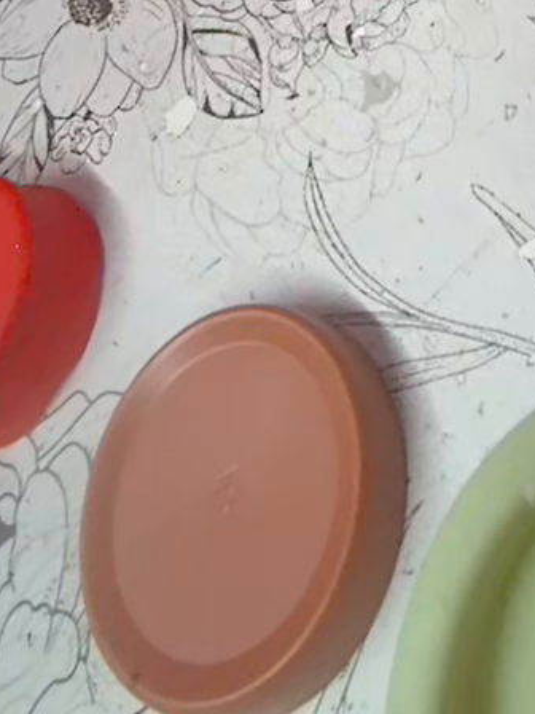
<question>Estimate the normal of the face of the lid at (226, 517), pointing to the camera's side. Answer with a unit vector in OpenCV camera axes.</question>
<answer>[-0.48, -0.19, -0.86]</answer>
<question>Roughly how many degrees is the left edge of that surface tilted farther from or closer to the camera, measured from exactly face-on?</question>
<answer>30 degrees farther</answer>
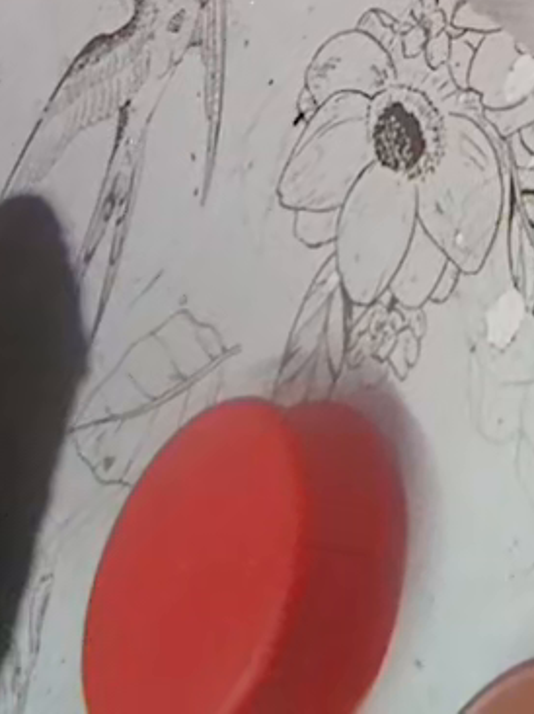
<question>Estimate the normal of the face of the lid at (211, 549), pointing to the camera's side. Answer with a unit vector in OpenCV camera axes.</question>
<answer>[-0.68, -0.26, -0.69]</answer>
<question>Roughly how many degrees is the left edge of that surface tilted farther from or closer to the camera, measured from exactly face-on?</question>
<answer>45 degrees farther</answer>
